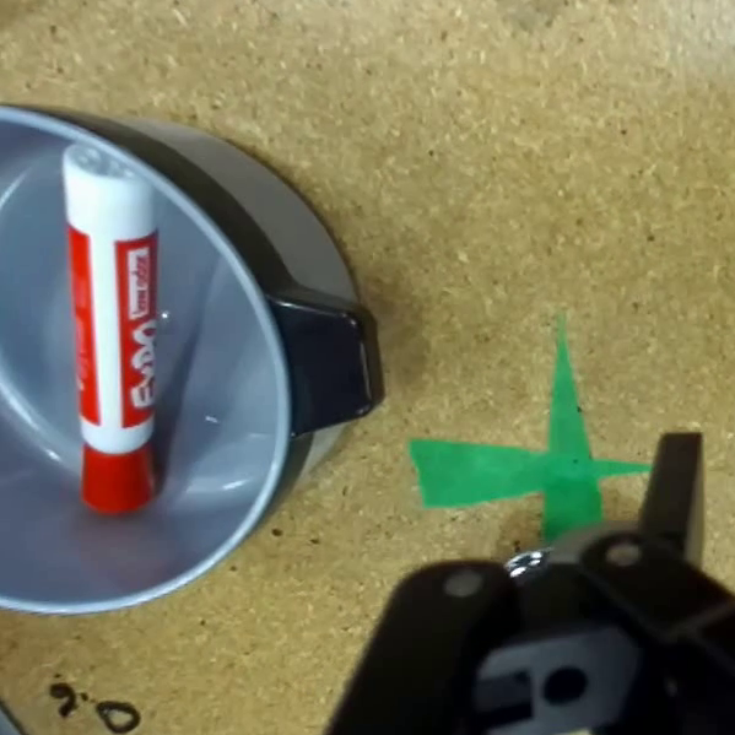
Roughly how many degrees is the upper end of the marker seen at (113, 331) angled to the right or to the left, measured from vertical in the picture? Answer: 2 degrees left
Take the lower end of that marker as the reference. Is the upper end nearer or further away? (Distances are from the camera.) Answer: Nearer
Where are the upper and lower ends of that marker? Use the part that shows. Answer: (107, 146) and (119, 513)
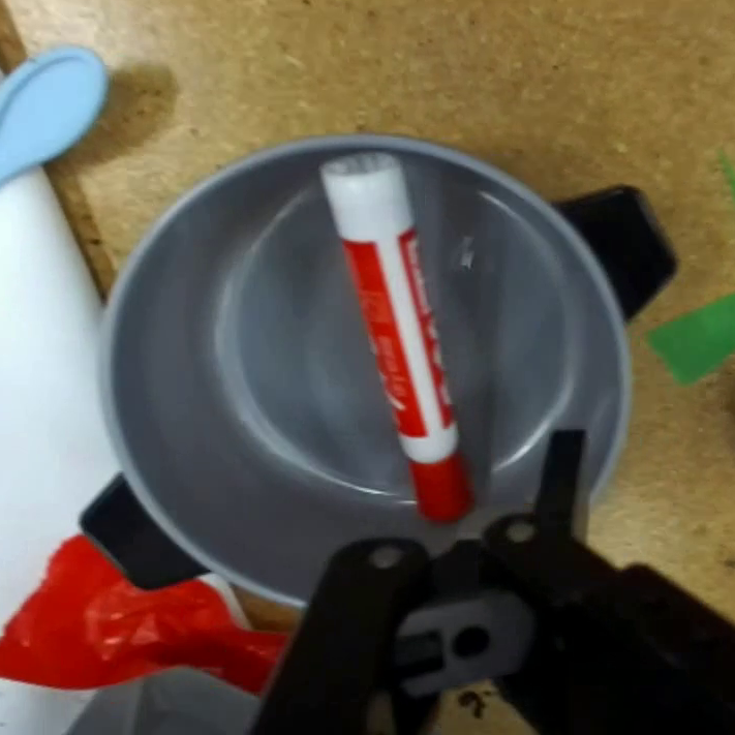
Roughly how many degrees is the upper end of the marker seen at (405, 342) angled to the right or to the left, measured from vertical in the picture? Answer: 14 degrees left
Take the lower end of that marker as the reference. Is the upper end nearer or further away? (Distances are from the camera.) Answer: Nearer
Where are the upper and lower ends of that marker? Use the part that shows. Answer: (357, 154) and (451, 522)
